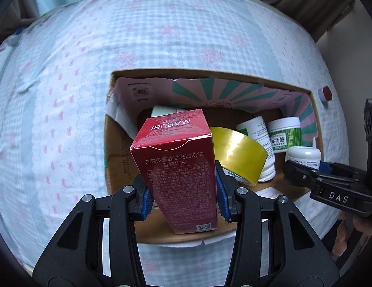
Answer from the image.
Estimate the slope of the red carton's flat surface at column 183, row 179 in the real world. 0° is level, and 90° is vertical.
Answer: 33°
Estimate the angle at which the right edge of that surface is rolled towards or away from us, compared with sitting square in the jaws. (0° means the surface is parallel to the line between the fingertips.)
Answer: 2° away from us
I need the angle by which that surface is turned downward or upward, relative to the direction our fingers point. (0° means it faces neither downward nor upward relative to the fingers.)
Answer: 6° downward
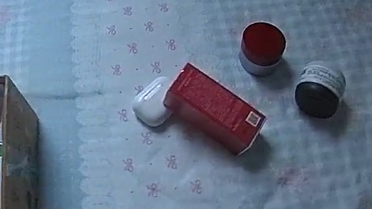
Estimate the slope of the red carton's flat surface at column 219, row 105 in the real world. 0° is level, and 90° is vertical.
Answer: 12°
